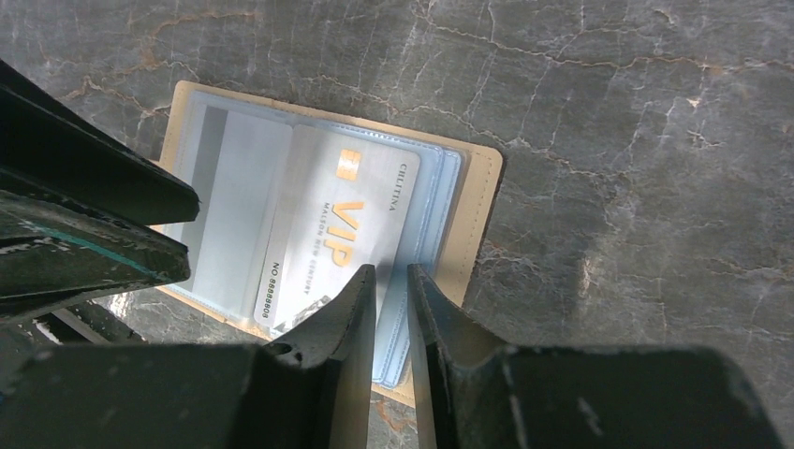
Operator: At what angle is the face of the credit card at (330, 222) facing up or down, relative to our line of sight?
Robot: 1 deg down
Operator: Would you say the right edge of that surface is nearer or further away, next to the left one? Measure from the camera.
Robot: Nearer
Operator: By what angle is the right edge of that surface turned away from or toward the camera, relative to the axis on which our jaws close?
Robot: 18 deg toward
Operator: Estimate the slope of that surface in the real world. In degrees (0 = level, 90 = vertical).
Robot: 2 deg
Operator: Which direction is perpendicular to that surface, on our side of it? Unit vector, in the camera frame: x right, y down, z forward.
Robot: [-0.31, 0.02, -0.95]
